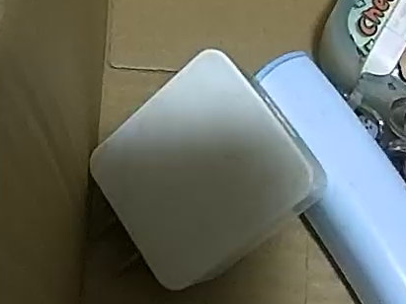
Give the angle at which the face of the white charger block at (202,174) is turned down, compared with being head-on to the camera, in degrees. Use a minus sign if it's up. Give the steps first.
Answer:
Normal (right, down, forward): [-0.31, -0.07, -0.95]
Result: -2
